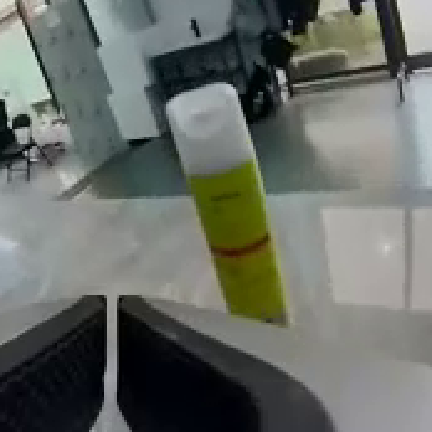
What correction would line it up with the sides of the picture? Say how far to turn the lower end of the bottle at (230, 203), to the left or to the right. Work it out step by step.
Ends: lower (260, 329); upper (198, 86)
Result: turn it 14 degrees left
